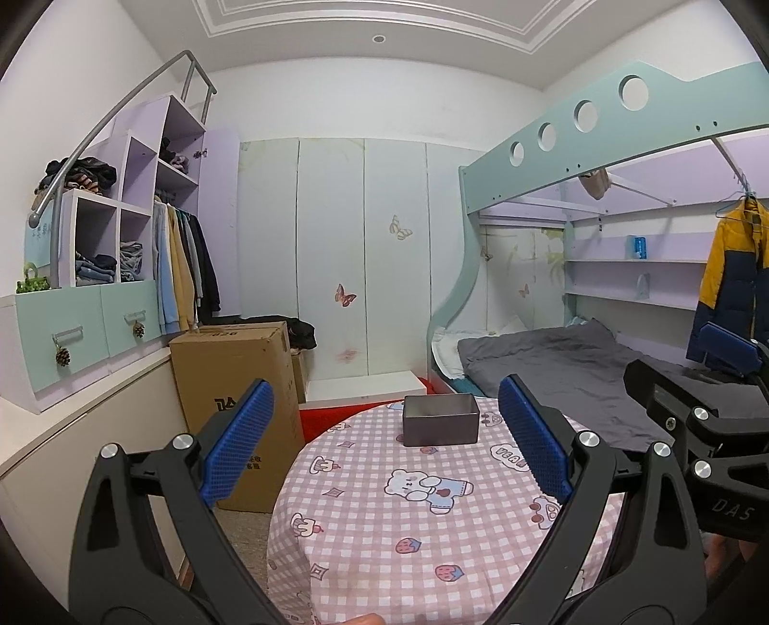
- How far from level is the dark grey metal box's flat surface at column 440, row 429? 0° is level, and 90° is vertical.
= 89°
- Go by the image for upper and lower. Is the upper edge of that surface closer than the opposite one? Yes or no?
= Yes
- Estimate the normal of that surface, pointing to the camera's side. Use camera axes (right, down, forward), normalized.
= [-0.10, 0.13, -0.99]
